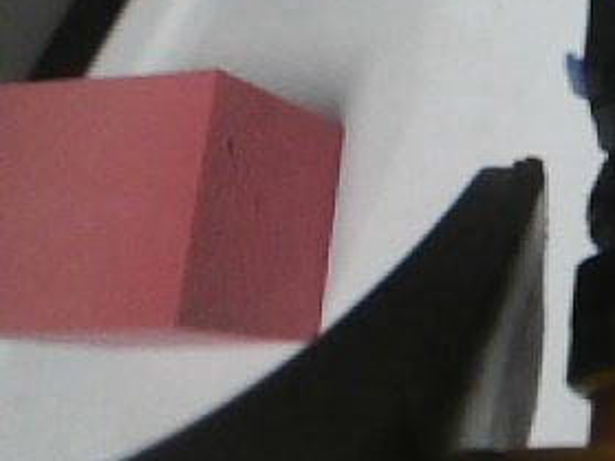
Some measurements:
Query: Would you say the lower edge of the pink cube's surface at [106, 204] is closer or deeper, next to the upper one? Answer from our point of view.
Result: Closer
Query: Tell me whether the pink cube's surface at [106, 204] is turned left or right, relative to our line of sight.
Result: Left
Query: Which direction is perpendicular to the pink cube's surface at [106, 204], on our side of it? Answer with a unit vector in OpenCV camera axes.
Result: x=-0.50, y=-0.17, z=-0.85
